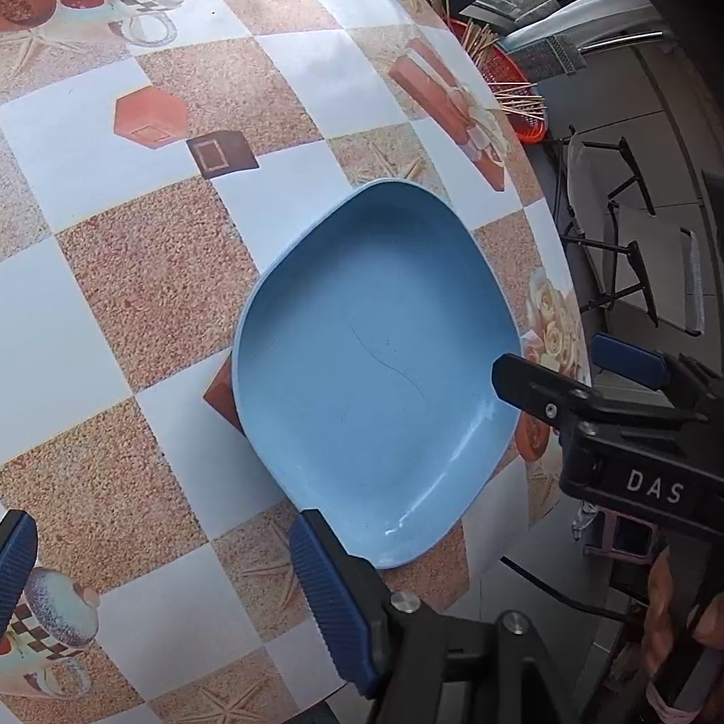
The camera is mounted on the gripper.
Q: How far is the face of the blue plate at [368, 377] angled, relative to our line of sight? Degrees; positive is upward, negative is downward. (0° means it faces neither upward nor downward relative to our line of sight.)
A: -3
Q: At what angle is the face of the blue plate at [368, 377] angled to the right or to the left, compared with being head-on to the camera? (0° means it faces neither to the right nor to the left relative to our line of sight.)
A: to the right by 36 degrees
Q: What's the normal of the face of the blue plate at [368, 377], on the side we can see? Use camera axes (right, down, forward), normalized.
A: [0.57, 0.01, -0.82]
